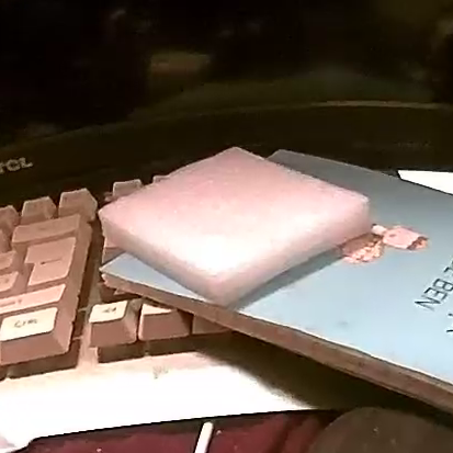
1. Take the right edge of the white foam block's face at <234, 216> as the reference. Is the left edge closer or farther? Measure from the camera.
Farther.
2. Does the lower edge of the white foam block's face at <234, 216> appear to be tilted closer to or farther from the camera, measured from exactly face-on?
Closer.
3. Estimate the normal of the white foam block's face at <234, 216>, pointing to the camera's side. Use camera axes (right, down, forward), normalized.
x=-0.19, y=-0.81, z=-0.56
